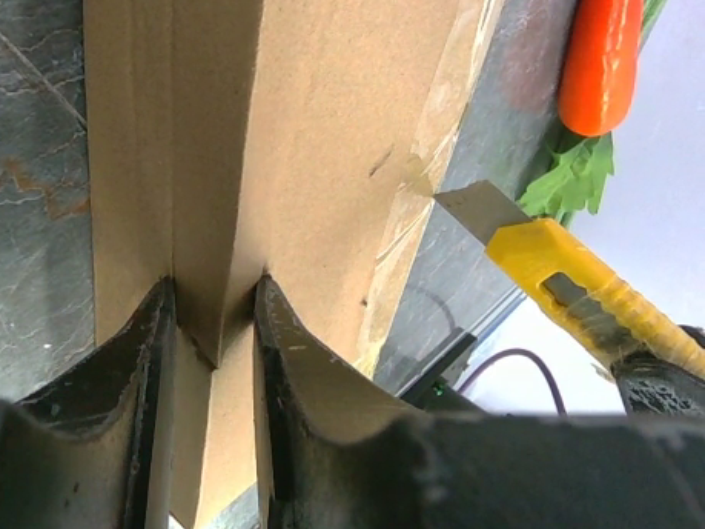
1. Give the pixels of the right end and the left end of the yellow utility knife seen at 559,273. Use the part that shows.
695,384 and 447,182
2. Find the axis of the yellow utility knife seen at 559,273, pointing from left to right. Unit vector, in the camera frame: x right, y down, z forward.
(0.70, 0.68, -0.22)
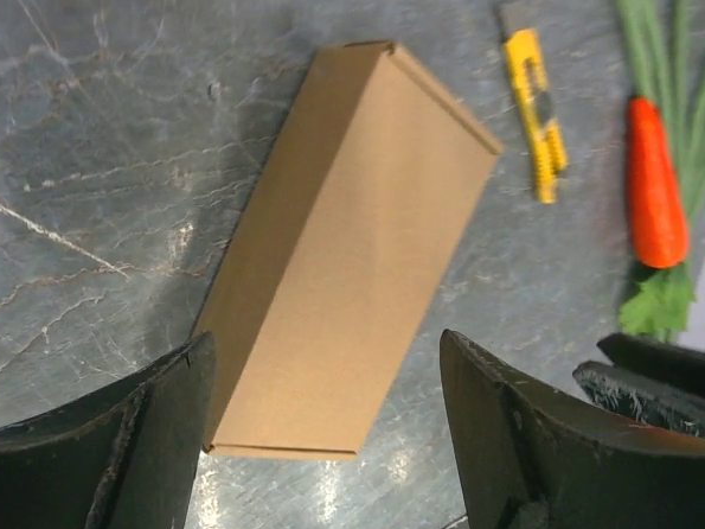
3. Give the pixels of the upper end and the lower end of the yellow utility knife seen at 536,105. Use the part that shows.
510,1 and 560,200
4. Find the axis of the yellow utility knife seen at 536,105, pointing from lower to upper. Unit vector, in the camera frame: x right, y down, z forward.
(-0.45, -0.67, -0.59)
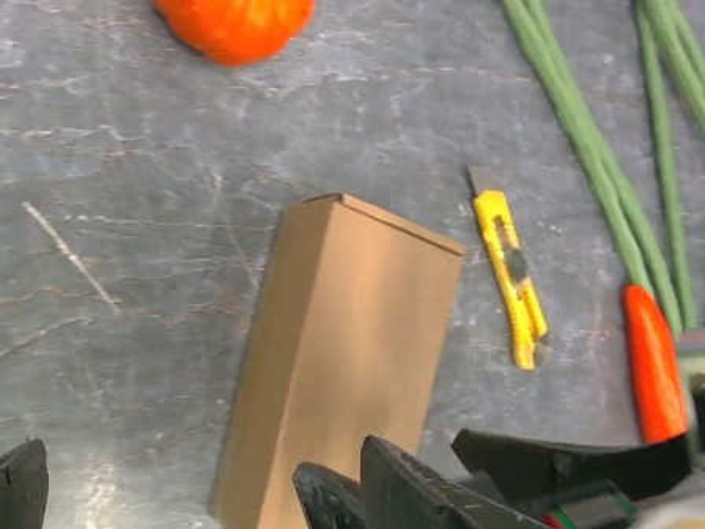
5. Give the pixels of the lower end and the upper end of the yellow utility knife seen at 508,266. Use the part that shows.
538,367 and 478,164
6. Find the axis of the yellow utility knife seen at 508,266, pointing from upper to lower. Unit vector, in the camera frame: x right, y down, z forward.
(0.36, 0.91, 0.20)
